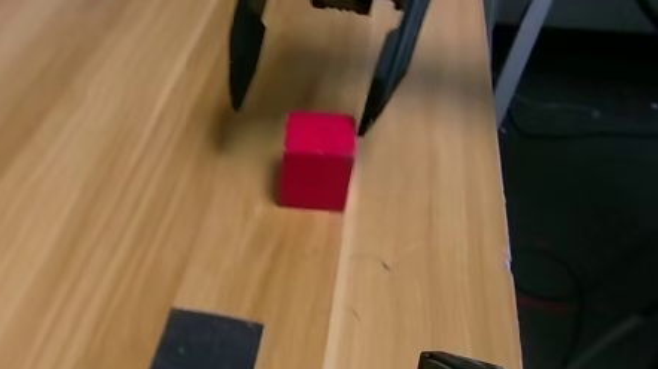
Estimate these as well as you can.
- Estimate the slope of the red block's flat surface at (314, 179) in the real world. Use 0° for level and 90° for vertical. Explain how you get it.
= Normal (right, down, forward): (-0.05, 0.58, -0.81)
Up: (0.14, -0.80, -0.59)
Result: 90 degrees
